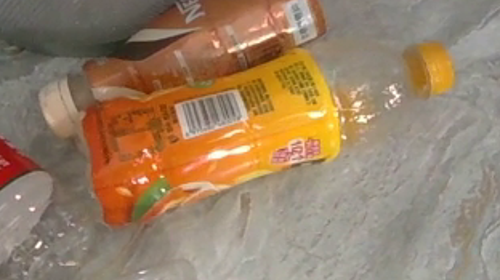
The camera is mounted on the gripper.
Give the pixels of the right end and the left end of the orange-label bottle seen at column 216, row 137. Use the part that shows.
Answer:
column 332, row 97 and column 91, row 180
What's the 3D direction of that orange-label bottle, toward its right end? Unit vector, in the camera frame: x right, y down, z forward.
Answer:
[0.93, -0.31, 0.17]
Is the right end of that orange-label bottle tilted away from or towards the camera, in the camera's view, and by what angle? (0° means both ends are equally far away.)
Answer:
Away from the camera by 7 deg.
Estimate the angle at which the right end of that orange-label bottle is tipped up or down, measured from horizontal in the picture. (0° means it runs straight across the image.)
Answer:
Up by 19 deg.
